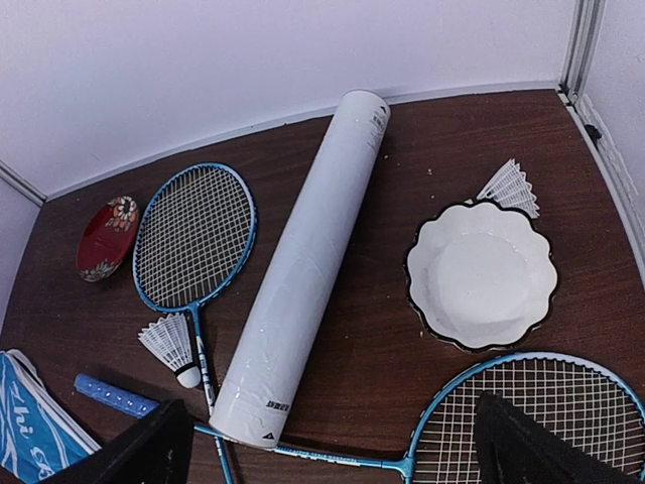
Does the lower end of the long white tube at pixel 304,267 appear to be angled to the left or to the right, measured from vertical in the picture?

Left.

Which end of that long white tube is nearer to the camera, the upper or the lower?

Lower.

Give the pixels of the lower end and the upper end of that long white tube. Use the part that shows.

241,442 and 370,92

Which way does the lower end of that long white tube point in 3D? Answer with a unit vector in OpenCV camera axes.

(-0.31, 0.87, -0.37)

